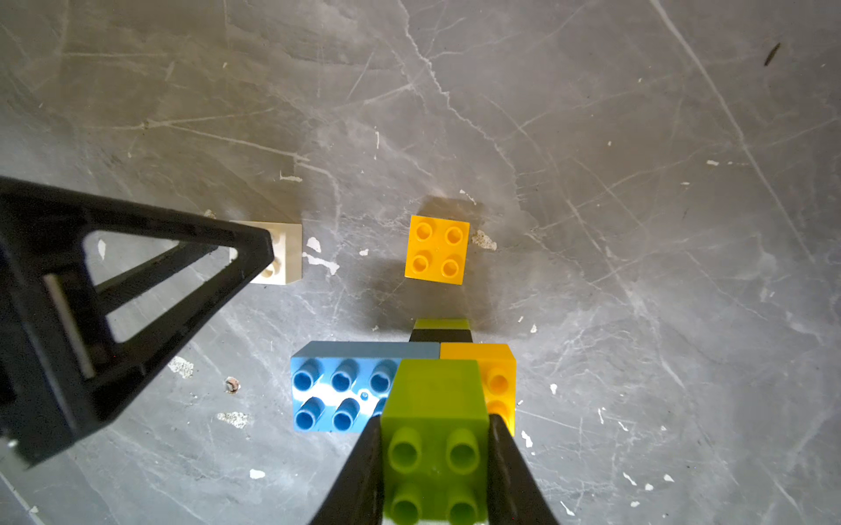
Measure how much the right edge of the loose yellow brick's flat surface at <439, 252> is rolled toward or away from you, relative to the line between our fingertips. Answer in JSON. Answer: {"direction": "away", "degrees": 3}
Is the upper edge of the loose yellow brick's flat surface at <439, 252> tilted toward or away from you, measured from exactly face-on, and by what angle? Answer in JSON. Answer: {"direction": "toward", "degrees": 9}
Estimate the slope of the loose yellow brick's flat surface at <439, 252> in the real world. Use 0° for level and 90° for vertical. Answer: 5 degrees.
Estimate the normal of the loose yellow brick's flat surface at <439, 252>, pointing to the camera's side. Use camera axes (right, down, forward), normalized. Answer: [0.01, 0.18, -0.98]
